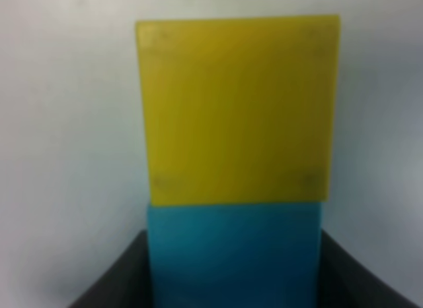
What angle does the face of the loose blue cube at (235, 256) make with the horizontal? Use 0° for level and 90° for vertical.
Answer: 4°
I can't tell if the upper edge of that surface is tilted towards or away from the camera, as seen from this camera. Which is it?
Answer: towards the camera
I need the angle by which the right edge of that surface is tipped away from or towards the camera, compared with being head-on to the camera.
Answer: away from the camera by 4°
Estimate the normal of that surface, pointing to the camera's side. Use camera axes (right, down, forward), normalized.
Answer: [0.01, 0.31, -0.95]
